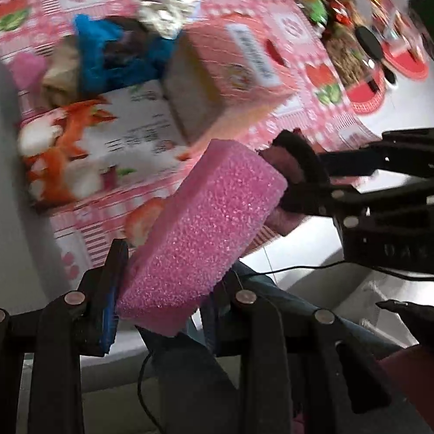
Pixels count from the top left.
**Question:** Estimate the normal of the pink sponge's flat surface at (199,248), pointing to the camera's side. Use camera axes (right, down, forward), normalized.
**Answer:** [0.15, 0.23, -0.96]

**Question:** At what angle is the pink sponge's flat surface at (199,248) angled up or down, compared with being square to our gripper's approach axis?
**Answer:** Up by 10 degrees.

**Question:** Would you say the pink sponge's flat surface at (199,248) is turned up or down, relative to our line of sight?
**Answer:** Down.

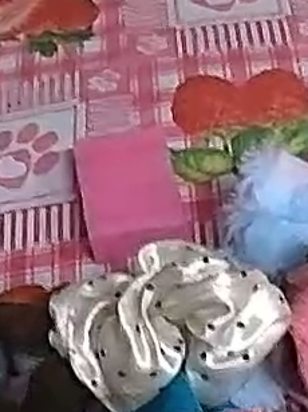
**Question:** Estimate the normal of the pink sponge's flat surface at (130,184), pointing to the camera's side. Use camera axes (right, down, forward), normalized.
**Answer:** [0.05, -0.62, -0.78]

